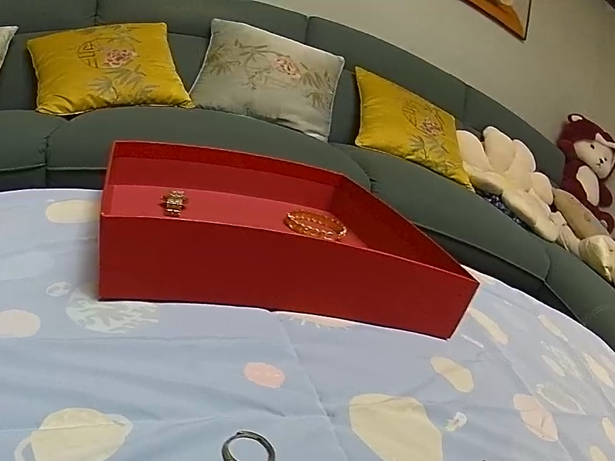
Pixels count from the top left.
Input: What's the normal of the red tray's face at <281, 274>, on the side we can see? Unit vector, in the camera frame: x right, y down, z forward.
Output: [0.31, 0.41, -0.85]
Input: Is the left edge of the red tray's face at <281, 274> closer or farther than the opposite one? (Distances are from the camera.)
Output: closer
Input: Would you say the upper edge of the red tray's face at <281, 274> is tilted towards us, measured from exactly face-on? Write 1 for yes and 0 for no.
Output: 1
